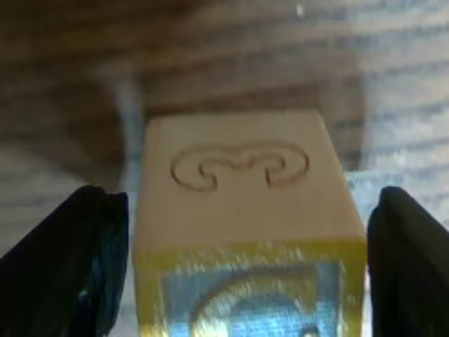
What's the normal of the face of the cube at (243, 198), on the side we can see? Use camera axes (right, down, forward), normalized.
x=0.00, y=-0.77, z=-0.64
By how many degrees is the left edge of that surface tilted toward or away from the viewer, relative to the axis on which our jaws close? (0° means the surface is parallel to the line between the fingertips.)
0°
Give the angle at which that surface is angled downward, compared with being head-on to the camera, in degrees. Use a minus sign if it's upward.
-47
